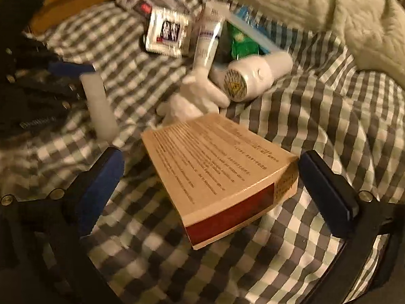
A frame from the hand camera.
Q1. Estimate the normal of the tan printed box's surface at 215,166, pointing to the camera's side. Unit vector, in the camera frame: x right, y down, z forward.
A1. [-0.13, -0.84, -0.53]

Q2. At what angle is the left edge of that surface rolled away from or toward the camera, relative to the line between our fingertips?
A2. 7° away

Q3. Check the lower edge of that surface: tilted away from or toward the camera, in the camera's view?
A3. toward

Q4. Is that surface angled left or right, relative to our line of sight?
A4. left

